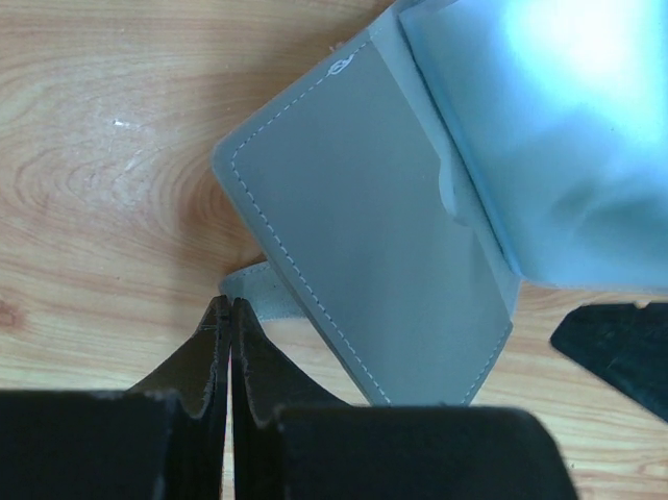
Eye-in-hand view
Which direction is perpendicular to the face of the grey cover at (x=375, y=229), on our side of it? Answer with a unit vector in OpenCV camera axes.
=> (0.67, -0.03, -0.74)
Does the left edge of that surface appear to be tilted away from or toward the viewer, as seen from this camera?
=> toward the viewer
